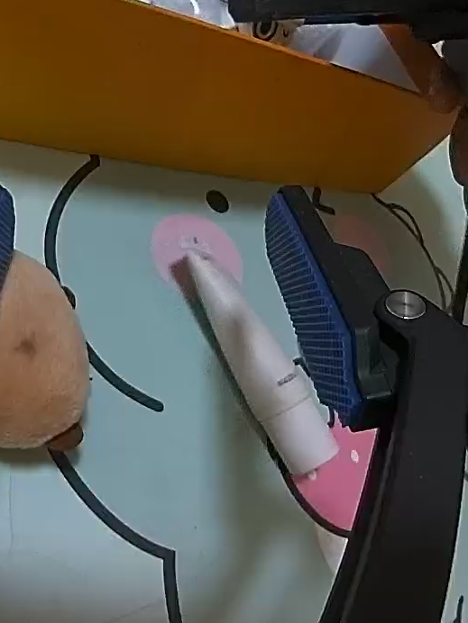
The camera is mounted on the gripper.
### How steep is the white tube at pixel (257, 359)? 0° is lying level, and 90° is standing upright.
2°

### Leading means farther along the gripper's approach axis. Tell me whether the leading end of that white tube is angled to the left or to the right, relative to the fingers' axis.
left

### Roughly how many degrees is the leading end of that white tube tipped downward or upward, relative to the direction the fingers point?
34° up

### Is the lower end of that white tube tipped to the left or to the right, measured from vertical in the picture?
right

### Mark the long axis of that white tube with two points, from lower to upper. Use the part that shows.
(320, 466) and (193, 249)

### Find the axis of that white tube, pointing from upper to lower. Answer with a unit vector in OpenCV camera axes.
[0.49, 0.86, -0.14]

